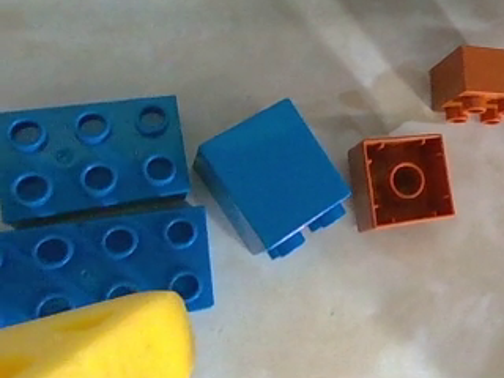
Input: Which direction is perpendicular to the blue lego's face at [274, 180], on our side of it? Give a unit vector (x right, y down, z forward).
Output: [0.14, -0.15, -0.98]
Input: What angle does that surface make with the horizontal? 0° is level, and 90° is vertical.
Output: 1 degree
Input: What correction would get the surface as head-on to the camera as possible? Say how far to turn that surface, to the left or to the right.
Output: turn it left by 10 degrees
